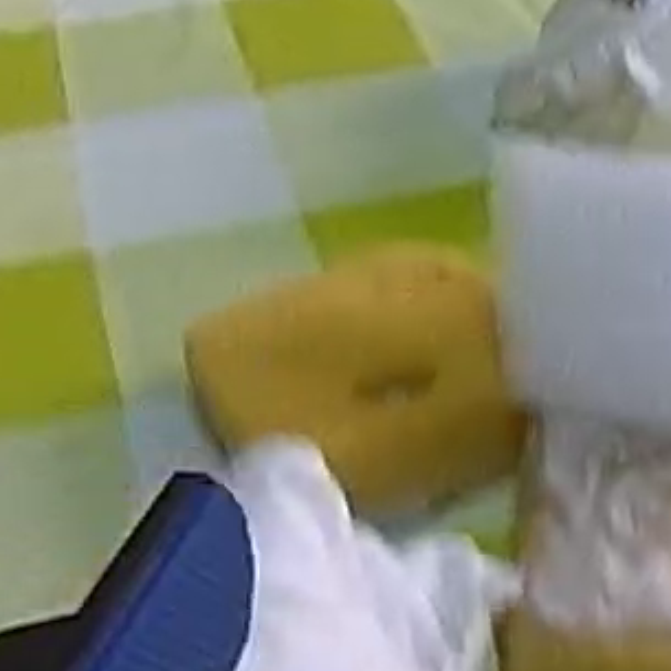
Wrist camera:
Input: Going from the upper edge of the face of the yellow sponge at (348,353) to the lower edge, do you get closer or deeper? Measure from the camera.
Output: closer
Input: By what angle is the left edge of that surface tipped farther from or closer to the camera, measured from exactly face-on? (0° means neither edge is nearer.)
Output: 3° farther from the camera
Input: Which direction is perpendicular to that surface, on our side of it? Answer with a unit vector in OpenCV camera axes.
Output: [-0.04, -0.71, -0.70]
